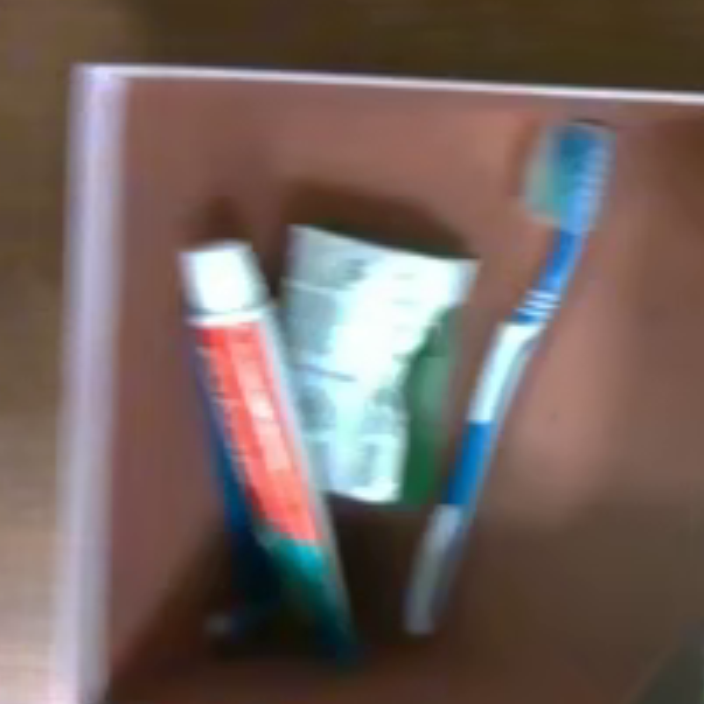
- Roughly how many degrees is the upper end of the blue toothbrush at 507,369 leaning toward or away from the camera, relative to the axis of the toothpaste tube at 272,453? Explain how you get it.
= Ends: upper 600,126; lower 408,633
Axis, lower to upper (right, down, forward): (0.30, -0.92, -0.26)
Other ends: upper 203,246; lower 341,660
Other axis, lower to upper: (-0.26, -0.92, -0.27)
Result: 5 degrees away
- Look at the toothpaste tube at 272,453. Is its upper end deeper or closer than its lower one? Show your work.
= Ends: upper 203,246; lower 341,660
Axis, lower to upper (right, down, forward): (-0.26, -0.92, -0.27)
Result: closer
